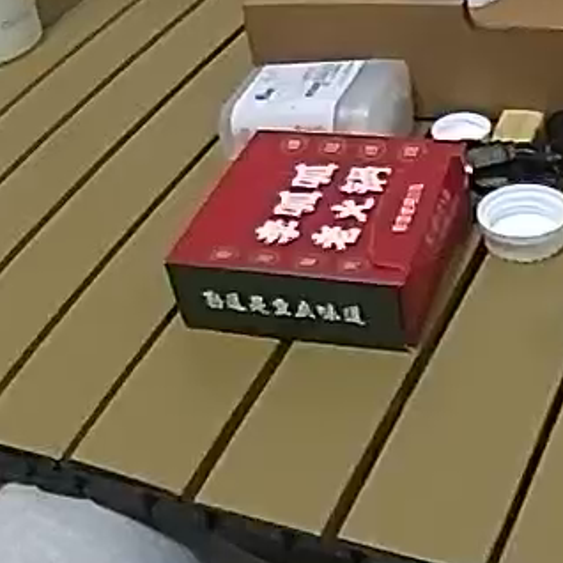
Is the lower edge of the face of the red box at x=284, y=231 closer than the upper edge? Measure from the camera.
Yes.
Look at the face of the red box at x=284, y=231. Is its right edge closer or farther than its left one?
Closer.
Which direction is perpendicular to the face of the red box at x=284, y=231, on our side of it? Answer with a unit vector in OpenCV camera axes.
(-0.18, -0.78, -0.61)
